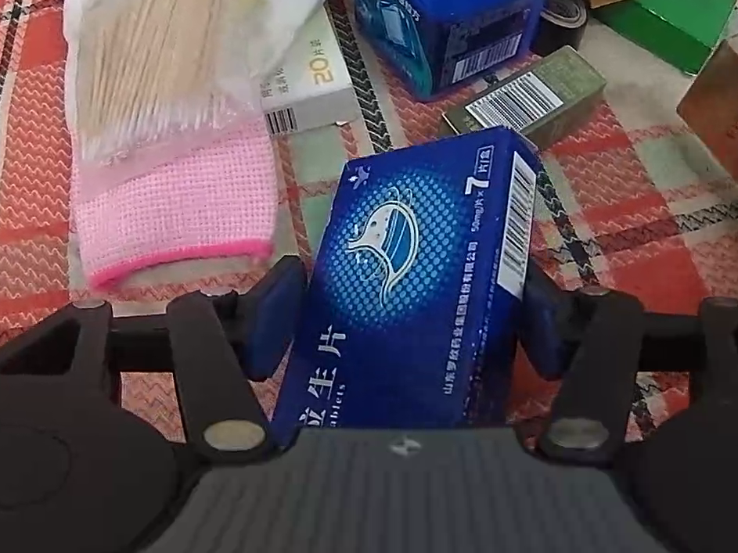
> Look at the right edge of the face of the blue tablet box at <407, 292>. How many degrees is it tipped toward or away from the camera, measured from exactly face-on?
Toward the camera by 27 degrees
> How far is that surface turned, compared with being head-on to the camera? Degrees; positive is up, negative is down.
22
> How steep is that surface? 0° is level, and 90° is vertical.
30 degrees
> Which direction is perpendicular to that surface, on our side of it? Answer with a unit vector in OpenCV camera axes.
x=-0.48, y=-0.36, z=-0.80
